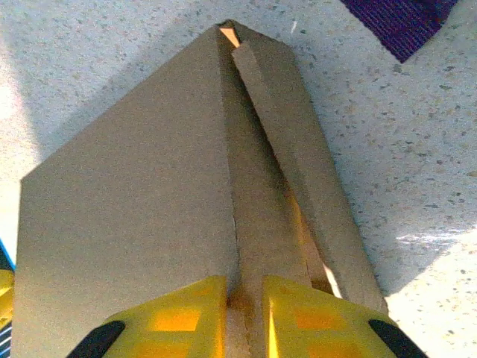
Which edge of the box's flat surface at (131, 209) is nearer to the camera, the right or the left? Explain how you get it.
Normal (right, down, forward): [-0.65, -0.11, -0.75]
Result: Right.
